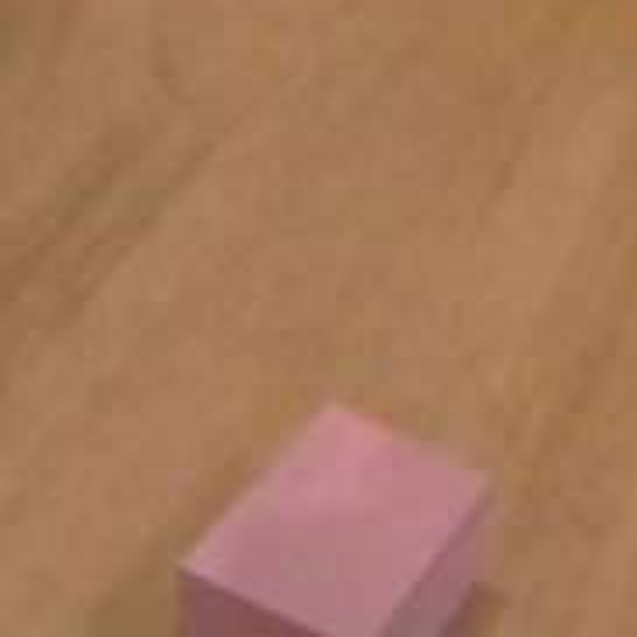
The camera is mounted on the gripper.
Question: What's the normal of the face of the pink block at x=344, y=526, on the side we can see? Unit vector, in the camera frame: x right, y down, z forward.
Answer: [-0.01, -0.62, -0.79]

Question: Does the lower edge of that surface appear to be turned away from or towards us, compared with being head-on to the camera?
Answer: Towards us.

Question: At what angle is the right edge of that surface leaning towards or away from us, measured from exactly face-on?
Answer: Towards us by 1°.

